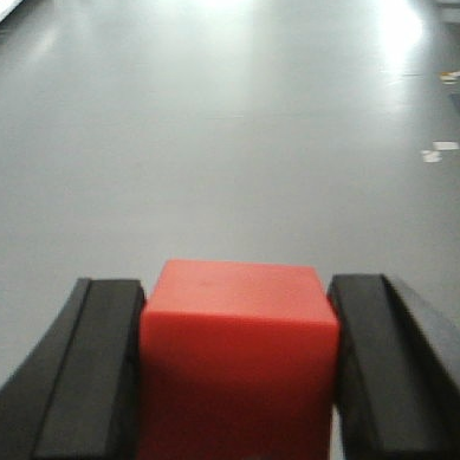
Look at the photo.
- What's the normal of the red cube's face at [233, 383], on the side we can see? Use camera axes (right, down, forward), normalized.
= (-0.06, 0.33, -0.94)
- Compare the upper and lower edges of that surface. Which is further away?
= the lower edge
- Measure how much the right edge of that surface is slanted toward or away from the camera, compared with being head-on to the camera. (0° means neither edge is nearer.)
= 3° toward the camera
